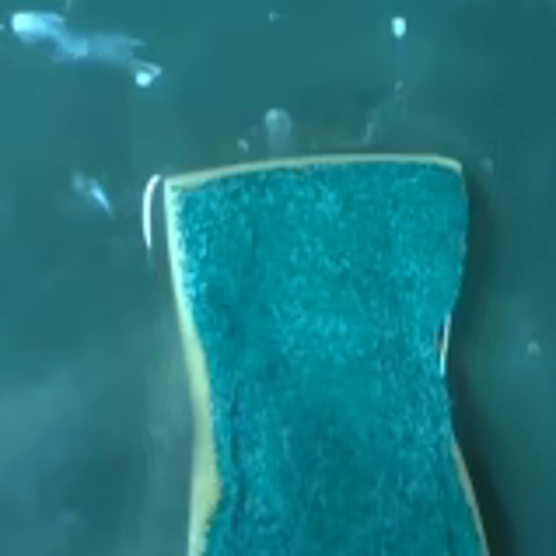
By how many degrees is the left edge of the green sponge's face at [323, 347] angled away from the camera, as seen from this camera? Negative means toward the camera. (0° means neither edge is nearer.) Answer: -5
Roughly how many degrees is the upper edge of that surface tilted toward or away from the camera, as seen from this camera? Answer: 7° toward the camera
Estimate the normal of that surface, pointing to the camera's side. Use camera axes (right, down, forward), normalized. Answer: x=0.05, y=0.07, z=-1.00
